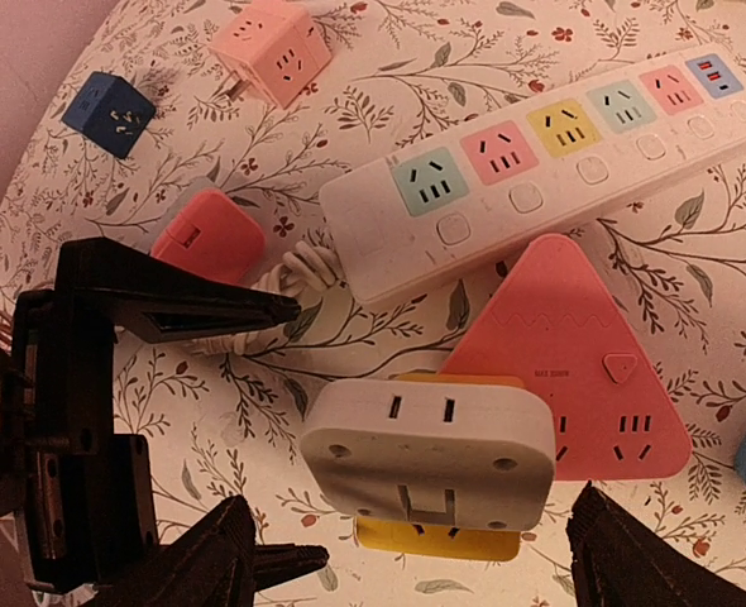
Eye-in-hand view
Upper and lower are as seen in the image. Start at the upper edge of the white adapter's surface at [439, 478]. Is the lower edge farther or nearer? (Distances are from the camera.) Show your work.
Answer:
Normal (right, down, forward): [-0.24, 0.61, -0.76]
Result: farther
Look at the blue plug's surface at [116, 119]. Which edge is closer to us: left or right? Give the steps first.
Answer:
Normal (right, down, forward): [0.82, 0.45, -0.34]
Result: left
